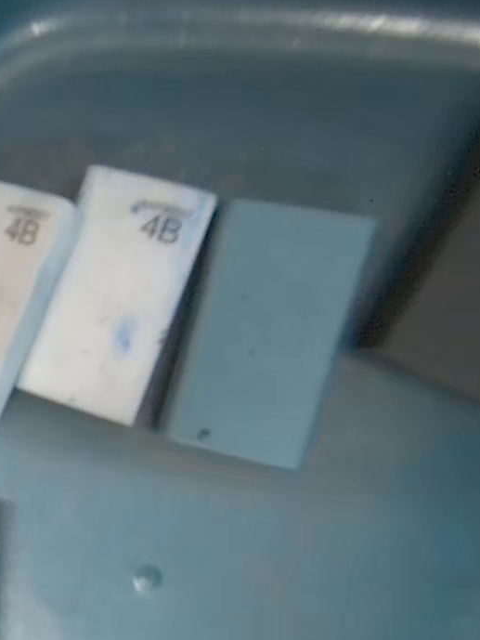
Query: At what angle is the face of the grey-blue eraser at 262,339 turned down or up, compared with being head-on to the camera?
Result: Up by 1°.
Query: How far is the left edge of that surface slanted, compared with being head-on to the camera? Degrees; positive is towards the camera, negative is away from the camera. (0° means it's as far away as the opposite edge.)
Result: 17
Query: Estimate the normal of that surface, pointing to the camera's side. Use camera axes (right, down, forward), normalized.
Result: (0.27, -0.04, -0.96)
